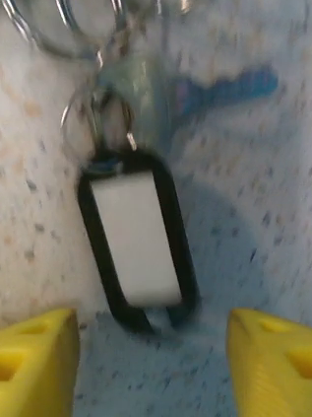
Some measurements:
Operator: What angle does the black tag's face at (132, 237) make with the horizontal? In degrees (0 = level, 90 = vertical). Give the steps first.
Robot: Normal (right, down, forward): x=0.24, y=0.39, z=-0.89
Up: x=0.45, y=0.32, z=-0.83
Result: 13 degrees
